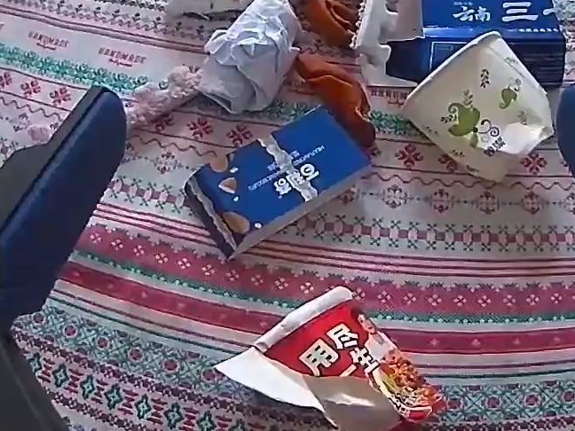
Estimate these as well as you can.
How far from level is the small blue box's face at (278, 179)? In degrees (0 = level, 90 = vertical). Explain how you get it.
Normal (right, down, forward): x=-0.05, y=-0.38, z=-0.92
Up: x=-0.05, y=-0.36, z=-0.93
Result: 2°

